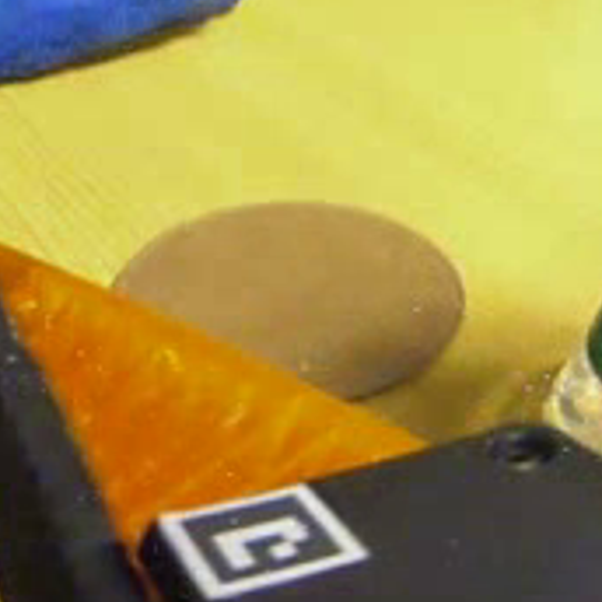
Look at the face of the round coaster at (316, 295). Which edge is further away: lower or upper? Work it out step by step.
Normal (right, down, forward): x=0.15, y=-0.74, z=-0.66
Result: The upper edge.
